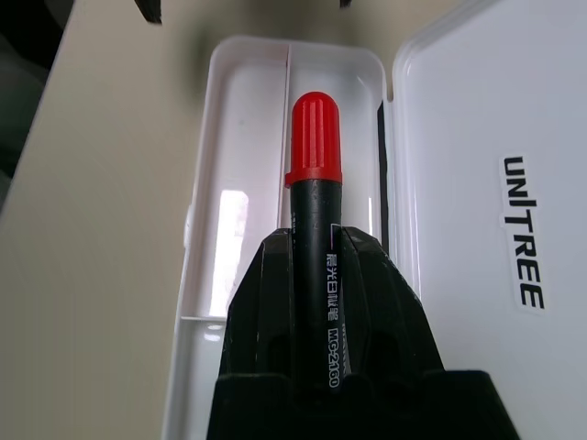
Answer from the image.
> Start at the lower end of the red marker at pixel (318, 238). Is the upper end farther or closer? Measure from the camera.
Farther.
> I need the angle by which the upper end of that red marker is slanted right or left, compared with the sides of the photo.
1° left.
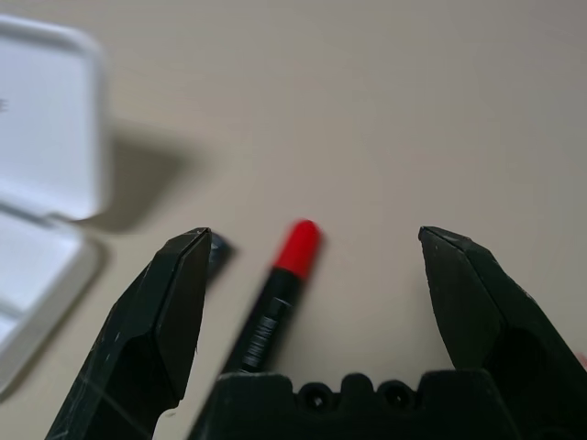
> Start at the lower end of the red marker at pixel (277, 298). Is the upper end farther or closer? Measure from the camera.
Farther.
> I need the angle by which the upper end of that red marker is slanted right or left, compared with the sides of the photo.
26° right.
